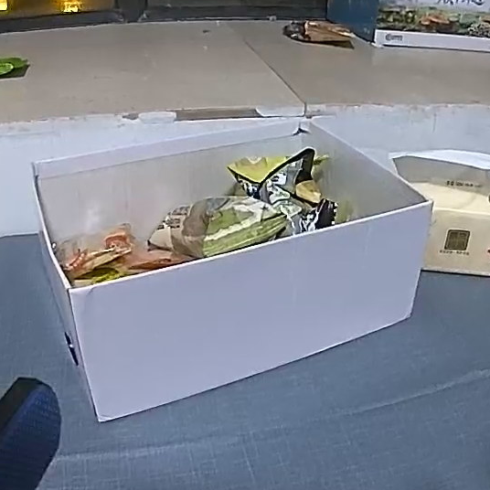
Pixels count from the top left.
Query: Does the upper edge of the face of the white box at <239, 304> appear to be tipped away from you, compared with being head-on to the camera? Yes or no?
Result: no
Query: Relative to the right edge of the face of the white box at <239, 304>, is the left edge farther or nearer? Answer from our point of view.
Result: nearer
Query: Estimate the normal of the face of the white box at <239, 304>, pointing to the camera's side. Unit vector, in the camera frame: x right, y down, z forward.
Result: x=0.44, y=0.49, z=-0.75
